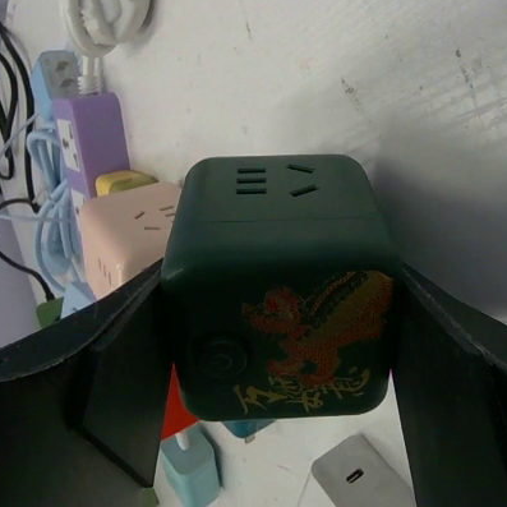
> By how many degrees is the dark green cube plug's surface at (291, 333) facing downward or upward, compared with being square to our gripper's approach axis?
24 degrees up
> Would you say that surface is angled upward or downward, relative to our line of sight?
Down
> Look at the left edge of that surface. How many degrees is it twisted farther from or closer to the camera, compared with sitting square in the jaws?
2 degrees closer
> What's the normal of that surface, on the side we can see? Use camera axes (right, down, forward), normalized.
x=-0.03, y=0.52, z=-0.85
